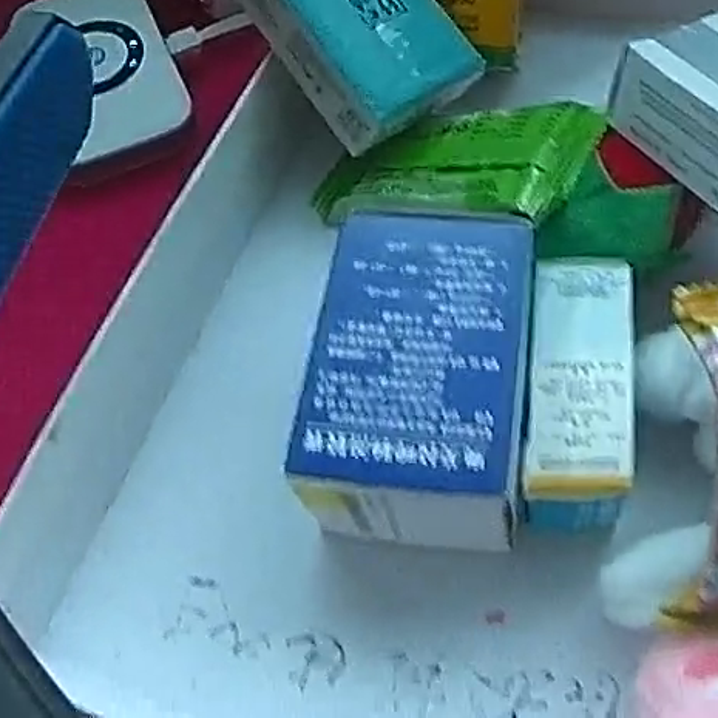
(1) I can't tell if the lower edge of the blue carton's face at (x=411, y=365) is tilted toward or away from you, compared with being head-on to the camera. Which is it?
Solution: toward
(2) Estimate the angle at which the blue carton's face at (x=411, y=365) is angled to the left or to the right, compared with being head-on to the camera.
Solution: 7° left
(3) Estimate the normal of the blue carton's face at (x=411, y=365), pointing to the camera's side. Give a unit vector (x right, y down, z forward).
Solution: x=-0.14, y=-0.44, z=-0.89
